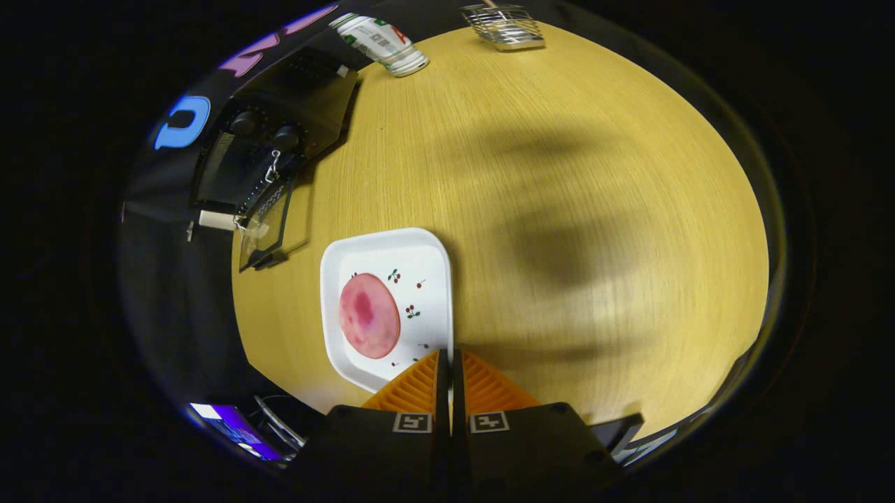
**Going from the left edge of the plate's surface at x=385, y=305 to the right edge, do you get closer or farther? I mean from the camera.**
closer

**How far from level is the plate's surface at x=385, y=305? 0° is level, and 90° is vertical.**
4°

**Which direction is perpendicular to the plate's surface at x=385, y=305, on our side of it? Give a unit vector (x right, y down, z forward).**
(-0.39, -0.14, -0.91)

